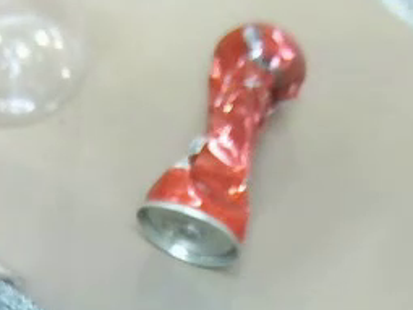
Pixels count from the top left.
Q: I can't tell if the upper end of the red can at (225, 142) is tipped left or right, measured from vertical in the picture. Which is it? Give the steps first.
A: Ends: upper (269, 25); lower (182, 260)
Result: right
